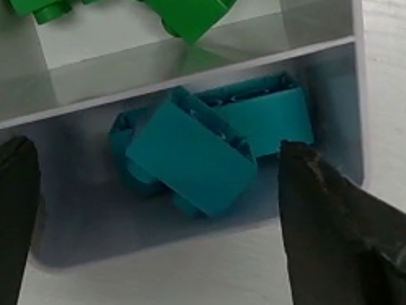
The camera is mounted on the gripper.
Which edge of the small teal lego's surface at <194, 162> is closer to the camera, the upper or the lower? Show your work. Normal (right, down, forward): x=0.04, y=0.28, z=-0.96
Result: Upper.
